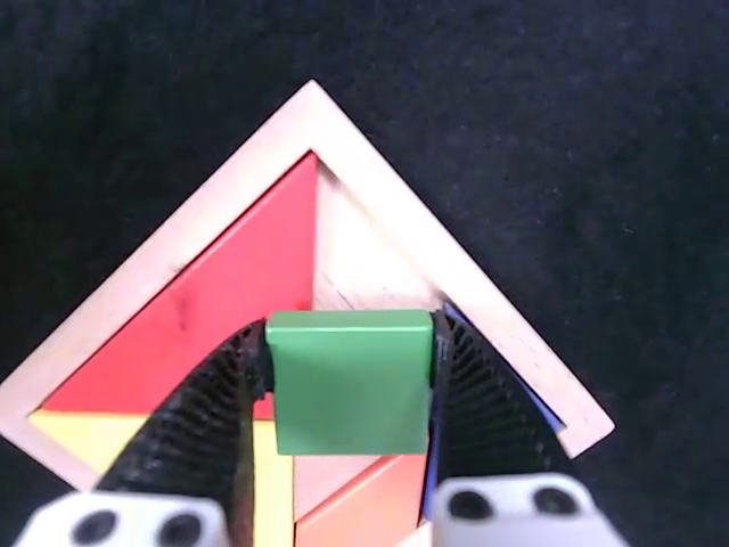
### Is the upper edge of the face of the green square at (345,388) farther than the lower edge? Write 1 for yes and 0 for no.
0

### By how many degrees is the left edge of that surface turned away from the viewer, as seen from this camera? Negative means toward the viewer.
2

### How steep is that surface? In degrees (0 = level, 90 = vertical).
6 degrees

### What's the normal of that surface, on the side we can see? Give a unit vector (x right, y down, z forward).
(0.00, 0.39, -0.92)

